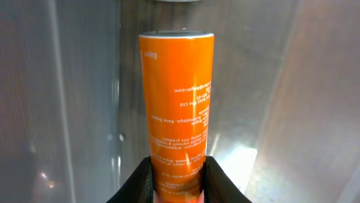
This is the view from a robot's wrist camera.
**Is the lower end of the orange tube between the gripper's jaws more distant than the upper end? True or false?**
true

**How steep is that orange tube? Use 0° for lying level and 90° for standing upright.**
4 degrees

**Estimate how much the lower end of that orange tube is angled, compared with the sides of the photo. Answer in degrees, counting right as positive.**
2

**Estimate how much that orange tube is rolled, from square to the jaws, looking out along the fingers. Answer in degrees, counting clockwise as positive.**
-2

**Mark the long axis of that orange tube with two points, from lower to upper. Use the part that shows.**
(180, 202) and (173, 30)

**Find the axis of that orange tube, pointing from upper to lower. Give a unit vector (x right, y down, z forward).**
x=0.03, y=0.95, z=0.31

